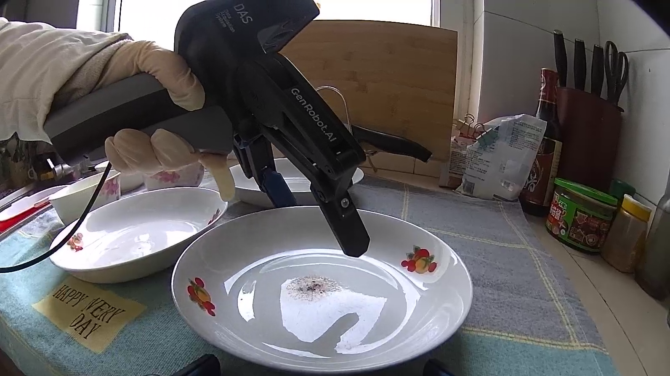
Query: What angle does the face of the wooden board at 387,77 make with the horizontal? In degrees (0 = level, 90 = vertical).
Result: 71°
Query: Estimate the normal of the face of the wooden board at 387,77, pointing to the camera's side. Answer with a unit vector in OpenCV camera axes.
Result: x=-0.22, y=-0.07, z=-0.97
